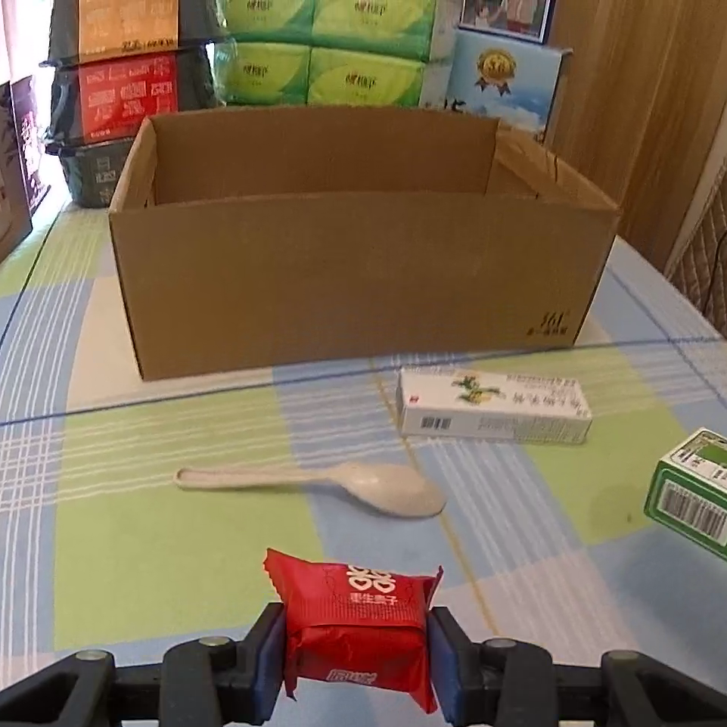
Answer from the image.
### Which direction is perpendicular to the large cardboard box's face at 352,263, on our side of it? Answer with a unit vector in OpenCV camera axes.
(0.23, 0.67, -0.71)

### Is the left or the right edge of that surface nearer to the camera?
Left

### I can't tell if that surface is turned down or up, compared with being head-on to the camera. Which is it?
Down

